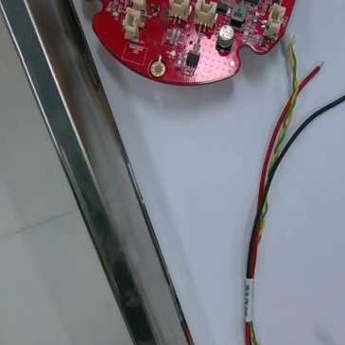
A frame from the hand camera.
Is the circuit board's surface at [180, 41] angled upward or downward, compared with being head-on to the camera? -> up
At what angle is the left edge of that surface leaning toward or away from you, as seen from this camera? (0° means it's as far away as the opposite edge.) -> away by 4°
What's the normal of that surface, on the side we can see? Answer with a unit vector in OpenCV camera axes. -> [-0.08, -0.19, -0.98]
